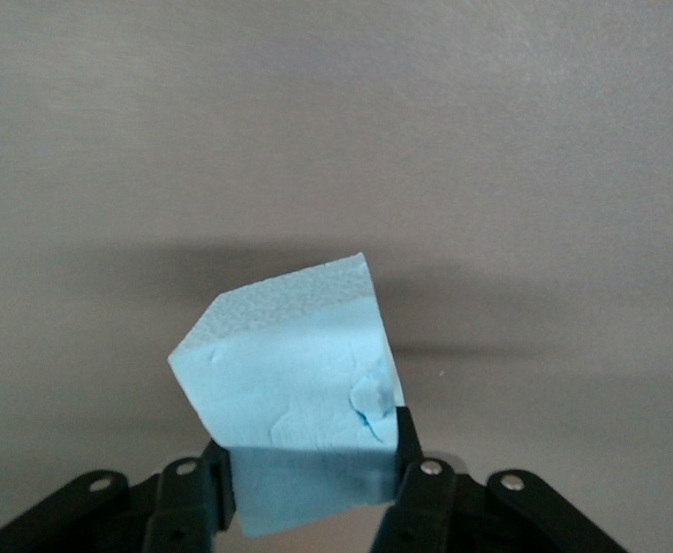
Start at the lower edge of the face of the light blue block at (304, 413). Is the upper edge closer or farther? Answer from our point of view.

Closer.

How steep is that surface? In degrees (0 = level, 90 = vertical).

7 deg.

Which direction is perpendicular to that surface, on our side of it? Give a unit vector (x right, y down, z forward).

[0.01, 0.25, -0.97]

